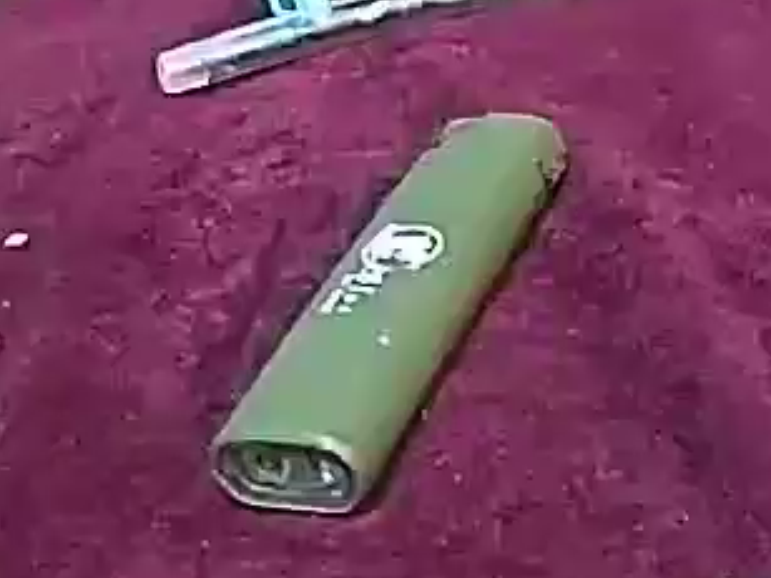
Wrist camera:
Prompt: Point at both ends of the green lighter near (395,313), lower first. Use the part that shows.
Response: (259,519) and (540,113)

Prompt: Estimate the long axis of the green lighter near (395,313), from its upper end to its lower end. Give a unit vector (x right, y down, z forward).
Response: [-0.39, 0.56, -0.73]

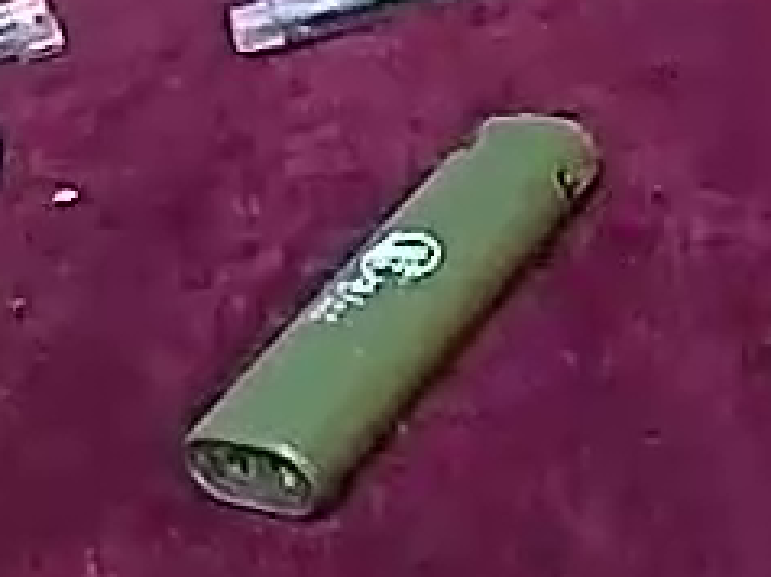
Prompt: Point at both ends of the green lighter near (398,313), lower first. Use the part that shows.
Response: (223,509) and (575,119)

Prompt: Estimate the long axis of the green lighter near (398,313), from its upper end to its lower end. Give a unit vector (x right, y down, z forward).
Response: [-0.51, 0.56, -0.65]

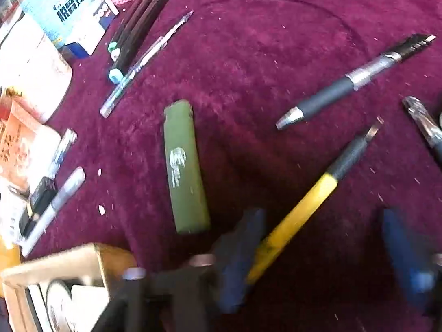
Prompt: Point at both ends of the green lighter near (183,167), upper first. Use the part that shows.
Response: (177,99) and (196,233)

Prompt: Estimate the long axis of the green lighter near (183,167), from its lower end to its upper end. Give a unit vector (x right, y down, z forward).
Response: [-0.19, -0.90, 0.39]

